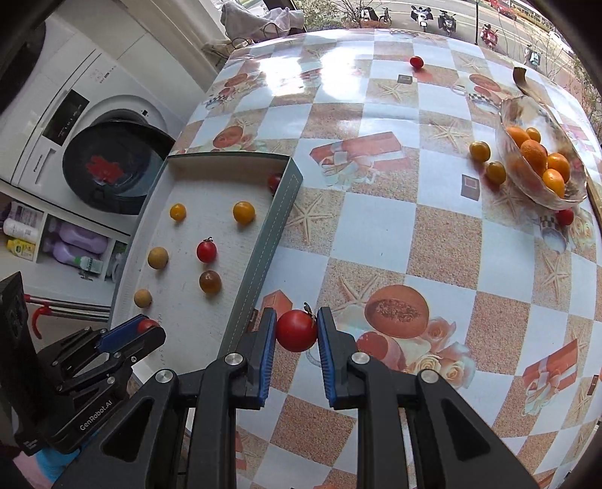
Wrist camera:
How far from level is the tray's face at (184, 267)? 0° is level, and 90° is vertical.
1°
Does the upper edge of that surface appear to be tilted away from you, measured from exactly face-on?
Yes
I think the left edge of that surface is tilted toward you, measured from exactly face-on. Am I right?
No
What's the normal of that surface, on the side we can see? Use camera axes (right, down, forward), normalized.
(-0.31, -0.29, -0.91)
